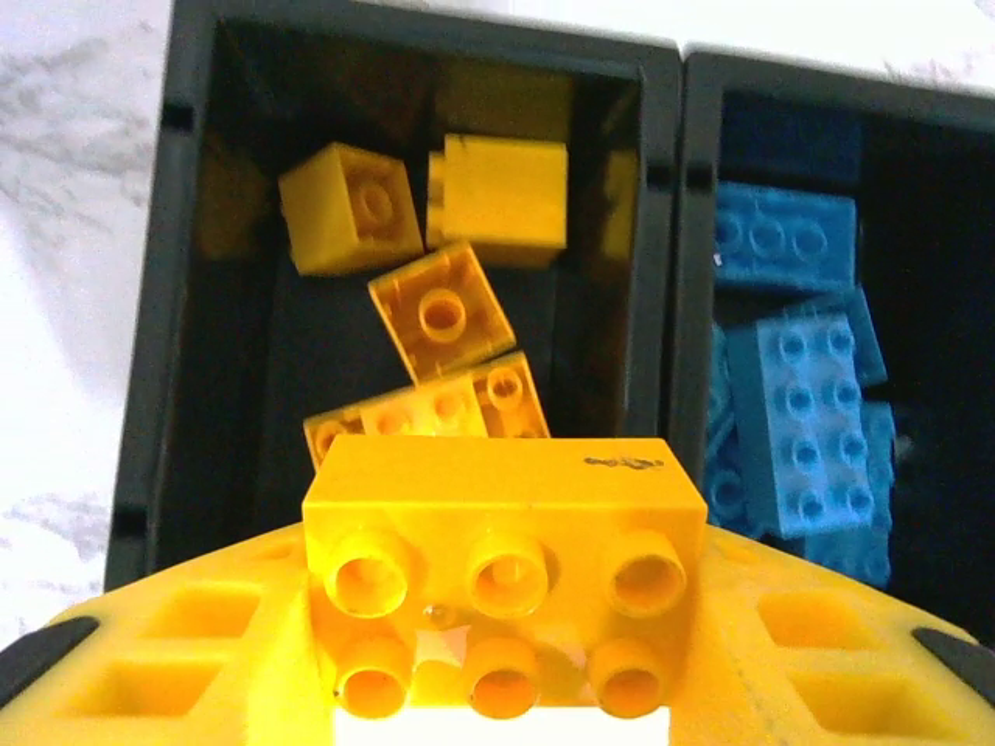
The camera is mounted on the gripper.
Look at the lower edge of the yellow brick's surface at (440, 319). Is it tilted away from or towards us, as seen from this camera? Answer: towards us
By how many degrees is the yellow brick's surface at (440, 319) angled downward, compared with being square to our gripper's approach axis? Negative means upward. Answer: -38
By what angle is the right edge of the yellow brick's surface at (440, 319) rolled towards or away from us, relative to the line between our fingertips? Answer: 5 degrees away from us
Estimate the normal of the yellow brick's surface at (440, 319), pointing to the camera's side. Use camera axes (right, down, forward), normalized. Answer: x=0.07, y=-0.14, z=-0.99
